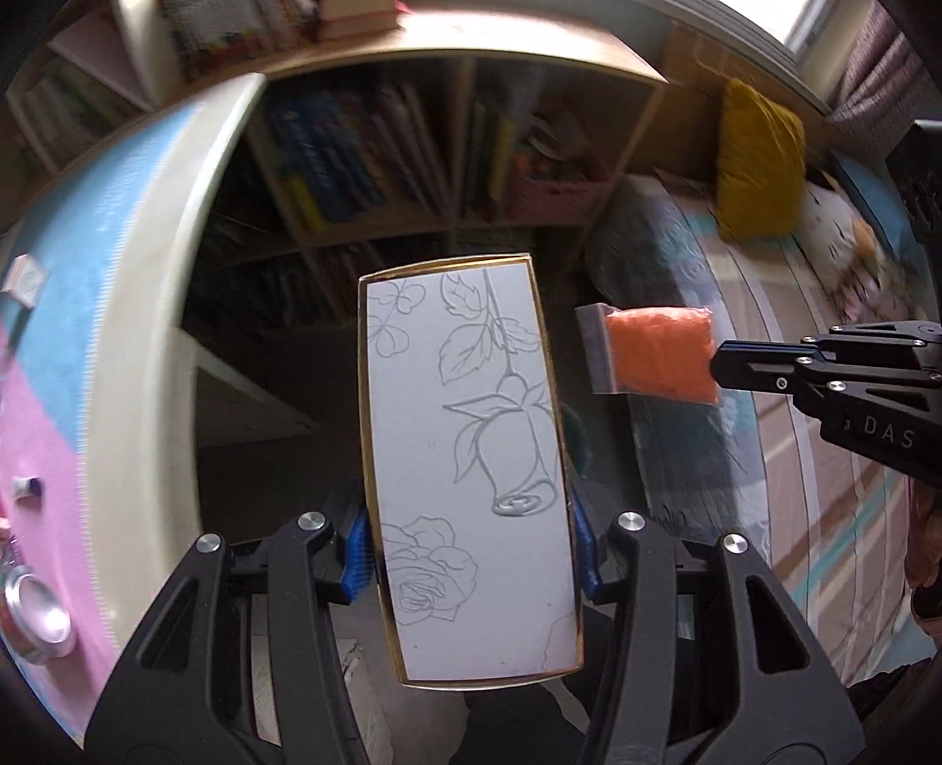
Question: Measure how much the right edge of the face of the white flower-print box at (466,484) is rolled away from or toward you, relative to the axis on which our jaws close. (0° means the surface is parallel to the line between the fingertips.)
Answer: 0°.

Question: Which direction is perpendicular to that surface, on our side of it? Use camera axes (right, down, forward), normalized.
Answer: (0.01, -0.21, -0.98)

